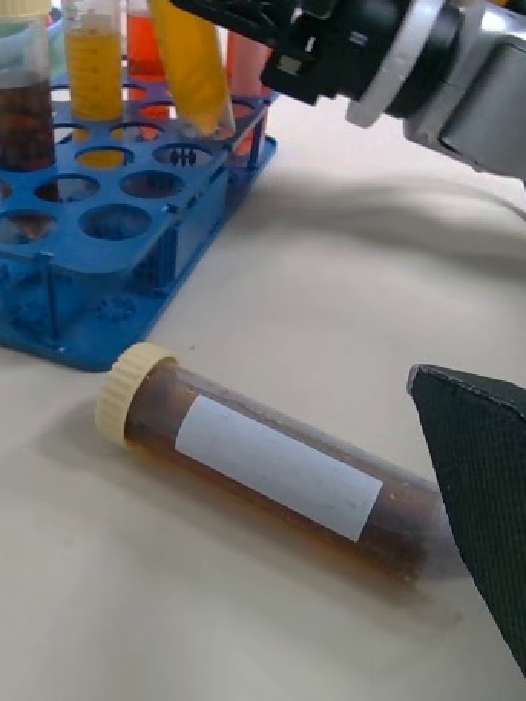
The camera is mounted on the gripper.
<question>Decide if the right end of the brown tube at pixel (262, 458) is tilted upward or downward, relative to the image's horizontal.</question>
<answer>down</answer>
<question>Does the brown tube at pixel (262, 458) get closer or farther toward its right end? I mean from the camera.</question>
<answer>closer</answer>
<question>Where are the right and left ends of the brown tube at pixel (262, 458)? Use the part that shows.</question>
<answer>(438, 550) and (108, 378)</answer>
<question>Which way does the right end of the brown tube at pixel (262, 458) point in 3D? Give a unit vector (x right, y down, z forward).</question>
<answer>(0.88, 0.39, -0.25)</answer>
